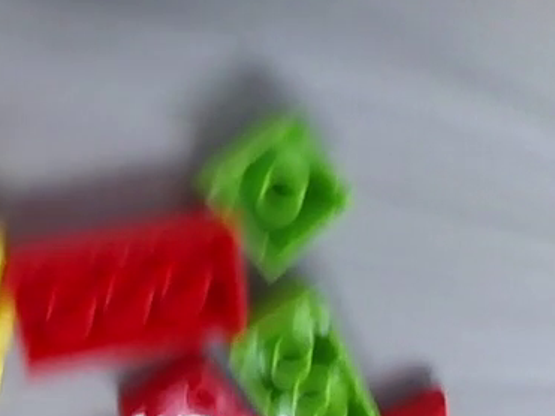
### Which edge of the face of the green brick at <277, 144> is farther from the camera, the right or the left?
right

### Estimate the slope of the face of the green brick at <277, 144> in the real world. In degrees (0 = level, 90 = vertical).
4°

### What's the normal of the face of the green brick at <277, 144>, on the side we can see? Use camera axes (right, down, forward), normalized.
x=0.32, y=0.17, z=-0.93

